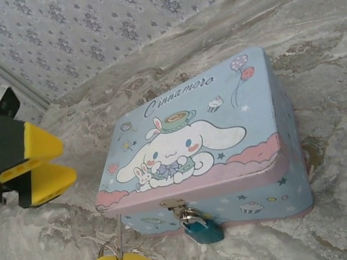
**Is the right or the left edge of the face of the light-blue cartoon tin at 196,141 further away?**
the left edge

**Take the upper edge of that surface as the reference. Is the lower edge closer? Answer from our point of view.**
yes

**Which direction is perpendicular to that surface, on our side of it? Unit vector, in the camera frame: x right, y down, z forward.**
x=-0.58, y=-0.56, z=-0.59

